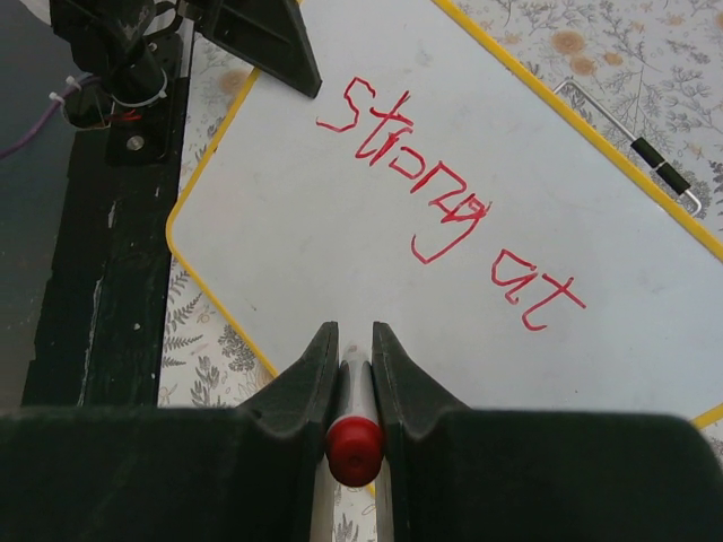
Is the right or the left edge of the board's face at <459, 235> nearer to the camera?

the right edge

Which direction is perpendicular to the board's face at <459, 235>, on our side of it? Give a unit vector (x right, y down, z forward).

[-0.41, 0.15, -0.90]

